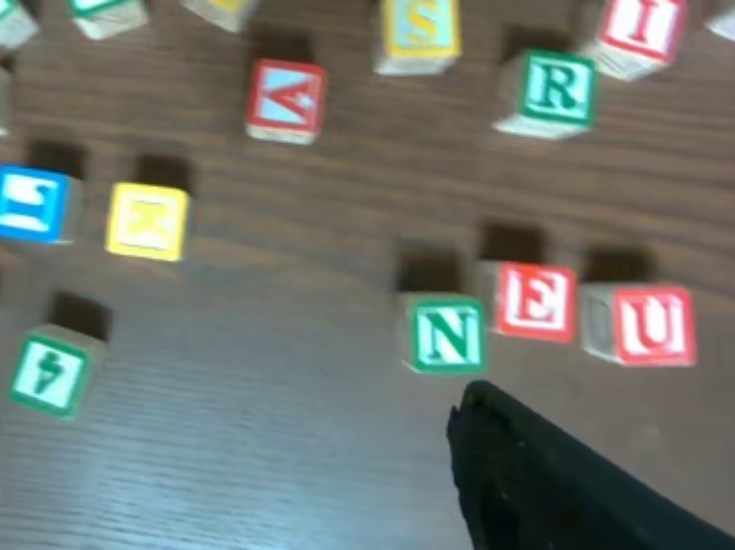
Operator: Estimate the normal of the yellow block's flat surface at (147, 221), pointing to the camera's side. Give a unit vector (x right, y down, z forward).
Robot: (0.19, 0.06, -0.98)
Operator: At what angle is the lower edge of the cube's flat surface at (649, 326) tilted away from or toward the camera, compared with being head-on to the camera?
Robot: 8 deg away.
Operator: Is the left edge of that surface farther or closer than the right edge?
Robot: Closer.
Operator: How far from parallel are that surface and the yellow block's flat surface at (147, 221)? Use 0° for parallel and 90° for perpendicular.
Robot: 1 deg.
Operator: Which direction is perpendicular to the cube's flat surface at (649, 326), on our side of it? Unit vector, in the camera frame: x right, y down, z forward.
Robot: (0.17, 0.07, -0.98)
